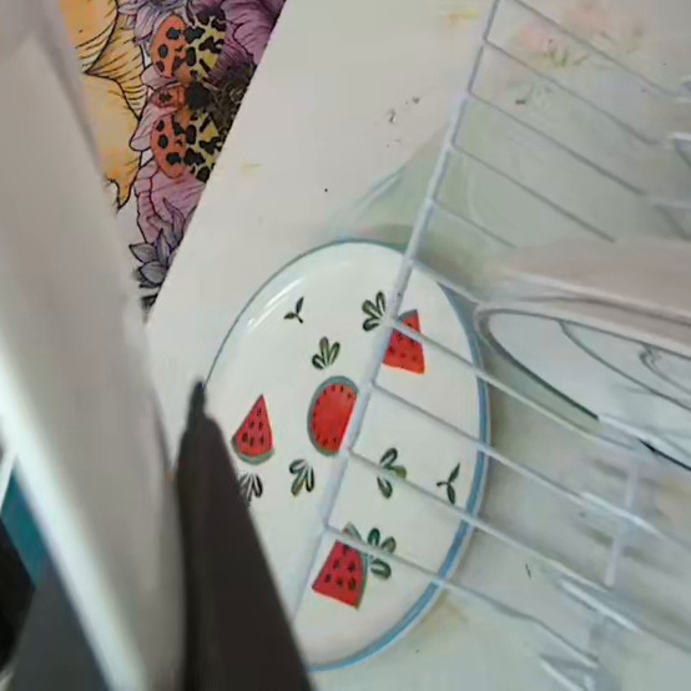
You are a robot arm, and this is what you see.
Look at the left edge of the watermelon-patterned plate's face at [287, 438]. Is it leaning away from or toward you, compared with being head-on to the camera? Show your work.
Normal (right, down, forward): x=-0.64, y=-0.34, z=-0.69
Result: away
